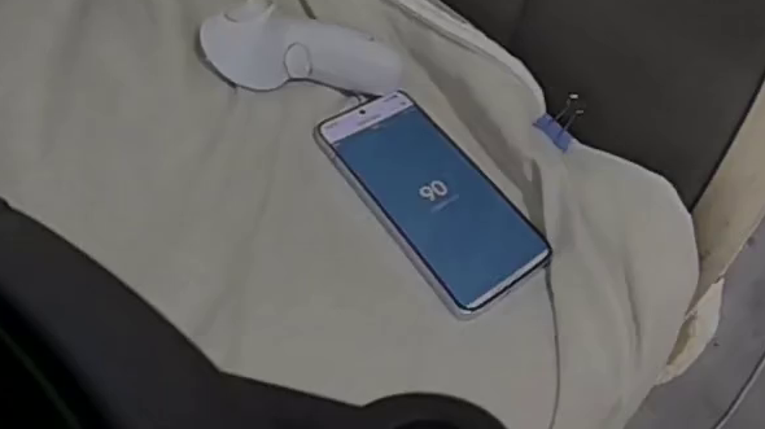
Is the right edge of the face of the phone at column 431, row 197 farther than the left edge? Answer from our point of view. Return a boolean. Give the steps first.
Normal (right, down, forward): x=0.23, y=-0.59, z=-0.78
Result: True

